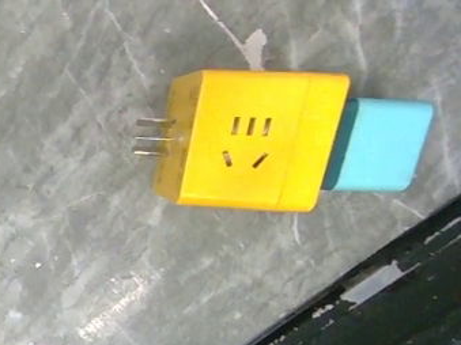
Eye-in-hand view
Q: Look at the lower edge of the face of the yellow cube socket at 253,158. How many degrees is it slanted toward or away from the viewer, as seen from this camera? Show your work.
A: Normal (right, down, forward): (0.29, 0.09, -0.95)
Result: 4° away from the viewer.
